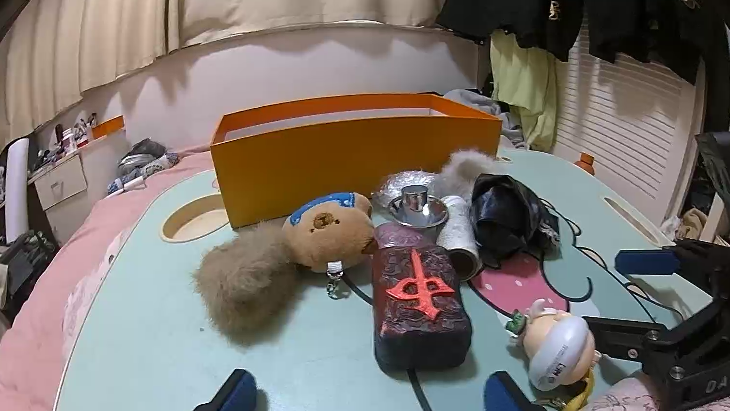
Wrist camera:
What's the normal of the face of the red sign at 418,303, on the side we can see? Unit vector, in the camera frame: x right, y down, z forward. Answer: x=-0.03, y=-0.86, z=-0.51
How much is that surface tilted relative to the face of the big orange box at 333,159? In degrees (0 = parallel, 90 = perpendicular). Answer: 89 degrees
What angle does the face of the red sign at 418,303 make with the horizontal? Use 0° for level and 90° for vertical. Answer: 3 degrees
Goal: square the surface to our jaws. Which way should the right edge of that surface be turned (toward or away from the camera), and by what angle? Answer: turn it away from the camera by 2 degrees
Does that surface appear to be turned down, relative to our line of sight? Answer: no
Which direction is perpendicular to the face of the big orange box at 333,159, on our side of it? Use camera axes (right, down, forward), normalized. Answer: x=0.34, y=0.48, z=-0.81
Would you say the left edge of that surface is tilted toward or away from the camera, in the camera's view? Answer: toward the camera
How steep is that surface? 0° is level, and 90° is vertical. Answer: 87 degrees
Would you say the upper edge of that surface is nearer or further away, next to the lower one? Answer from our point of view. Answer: nearer
